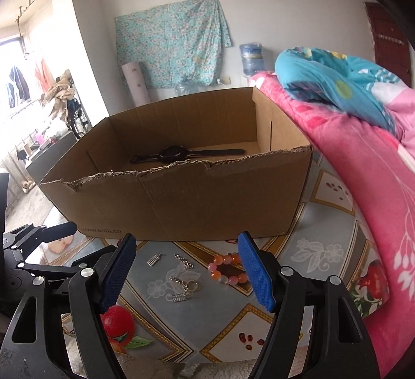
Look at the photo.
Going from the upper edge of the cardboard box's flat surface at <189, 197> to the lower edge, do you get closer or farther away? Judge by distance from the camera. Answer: Farther away
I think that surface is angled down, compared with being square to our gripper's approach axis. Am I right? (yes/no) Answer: Yes
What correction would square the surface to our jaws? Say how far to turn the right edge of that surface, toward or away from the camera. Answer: Turn it away from the camera by 6 degrees
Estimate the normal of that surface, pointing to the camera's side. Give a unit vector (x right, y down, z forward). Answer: [-0.03, 0.70, -0.71]
